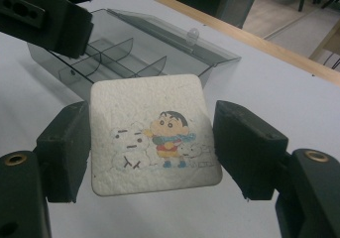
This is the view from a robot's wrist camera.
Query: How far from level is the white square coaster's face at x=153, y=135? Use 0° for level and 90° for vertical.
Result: 21°
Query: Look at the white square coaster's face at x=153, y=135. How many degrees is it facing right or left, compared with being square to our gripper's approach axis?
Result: 2° left
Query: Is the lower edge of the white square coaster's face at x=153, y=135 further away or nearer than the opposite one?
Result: nearer
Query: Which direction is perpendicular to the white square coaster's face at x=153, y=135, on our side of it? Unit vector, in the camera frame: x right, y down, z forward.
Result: (0.13, -0.38, -0.92)
